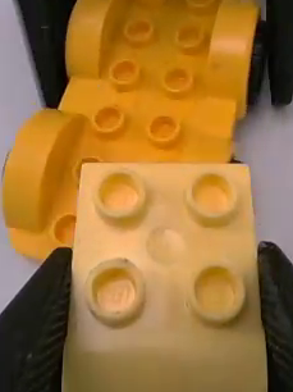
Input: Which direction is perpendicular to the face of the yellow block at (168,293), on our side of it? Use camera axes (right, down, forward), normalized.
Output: x=-0.04, y=-0.31, z=-0.95
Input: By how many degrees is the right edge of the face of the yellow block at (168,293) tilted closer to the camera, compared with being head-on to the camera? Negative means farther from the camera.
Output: 0
